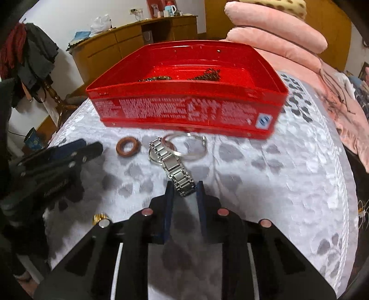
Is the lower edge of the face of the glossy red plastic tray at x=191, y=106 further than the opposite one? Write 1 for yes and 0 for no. 1
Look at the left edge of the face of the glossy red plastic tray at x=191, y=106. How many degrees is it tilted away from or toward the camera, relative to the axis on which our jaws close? 11° away.
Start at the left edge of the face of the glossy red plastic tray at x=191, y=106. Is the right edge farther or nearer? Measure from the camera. Nearer.
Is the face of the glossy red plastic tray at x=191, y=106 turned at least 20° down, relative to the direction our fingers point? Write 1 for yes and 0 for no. 1
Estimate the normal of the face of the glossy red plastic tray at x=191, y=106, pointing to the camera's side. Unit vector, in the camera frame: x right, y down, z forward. (-0.19, 0.80, -0.57)
